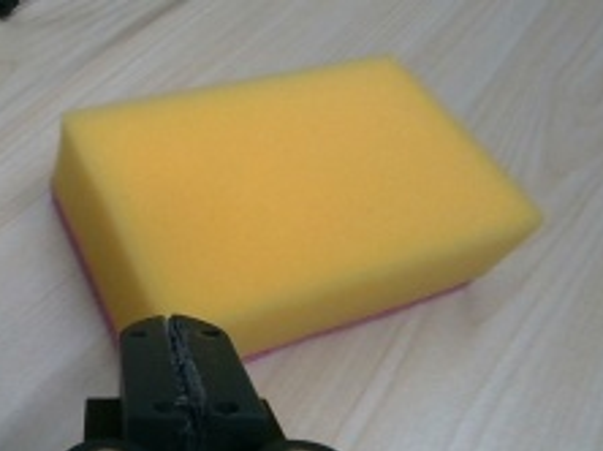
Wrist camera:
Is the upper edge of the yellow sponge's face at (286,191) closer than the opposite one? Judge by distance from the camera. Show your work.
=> Normal (right, down, forward): (0.36, -0.60, -0.72)
Result: no
